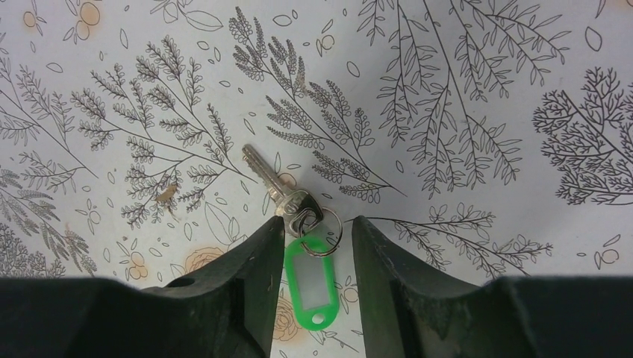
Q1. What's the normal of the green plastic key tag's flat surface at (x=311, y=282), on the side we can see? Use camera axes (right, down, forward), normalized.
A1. (-0.01, 0.17, -0.99)

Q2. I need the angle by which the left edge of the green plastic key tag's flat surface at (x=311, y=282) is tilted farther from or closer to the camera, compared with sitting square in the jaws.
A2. 0 deg

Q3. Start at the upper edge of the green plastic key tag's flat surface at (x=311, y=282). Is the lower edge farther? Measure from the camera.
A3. Yes

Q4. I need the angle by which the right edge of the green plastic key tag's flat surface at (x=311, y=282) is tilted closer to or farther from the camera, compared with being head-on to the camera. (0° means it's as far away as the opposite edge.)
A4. Closer by 1 deg

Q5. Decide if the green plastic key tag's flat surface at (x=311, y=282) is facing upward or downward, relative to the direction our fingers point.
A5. Up

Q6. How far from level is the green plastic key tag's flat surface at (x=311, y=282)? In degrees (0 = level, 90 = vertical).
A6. 14 deg

